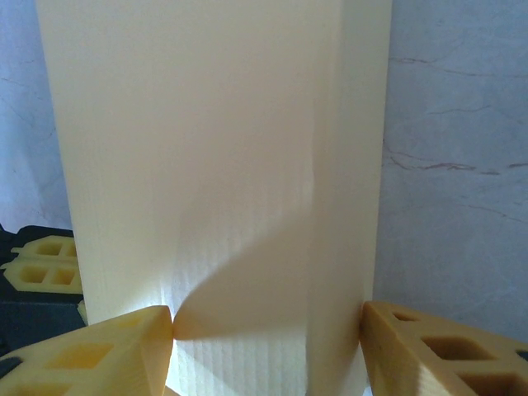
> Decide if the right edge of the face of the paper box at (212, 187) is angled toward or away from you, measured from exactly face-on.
toward
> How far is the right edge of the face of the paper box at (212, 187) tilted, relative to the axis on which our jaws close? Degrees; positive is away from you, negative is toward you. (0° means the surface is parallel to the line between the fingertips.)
-32
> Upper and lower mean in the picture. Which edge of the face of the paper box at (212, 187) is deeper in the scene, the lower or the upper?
lower
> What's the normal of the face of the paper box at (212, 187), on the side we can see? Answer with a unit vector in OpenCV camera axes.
[-0.53, 0.17, -0.83]
